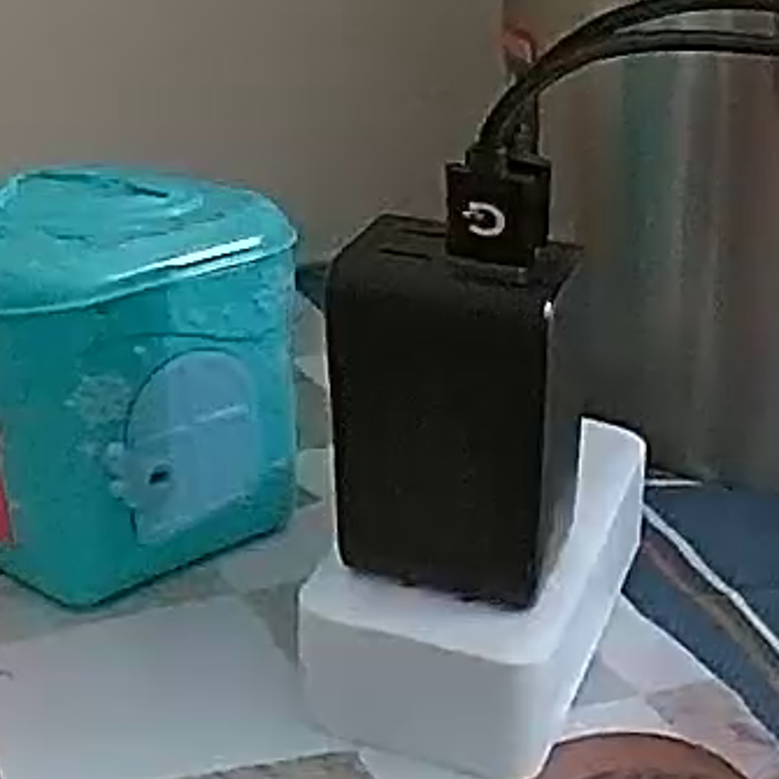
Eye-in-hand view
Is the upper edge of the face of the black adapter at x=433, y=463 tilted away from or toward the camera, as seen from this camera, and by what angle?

toward the camera by 27°

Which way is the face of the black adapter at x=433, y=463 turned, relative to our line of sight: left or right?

left

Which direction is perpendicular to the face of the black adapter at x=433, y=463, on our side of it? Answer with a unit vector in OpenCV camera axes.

(-0.25, 0.41, -0.88)

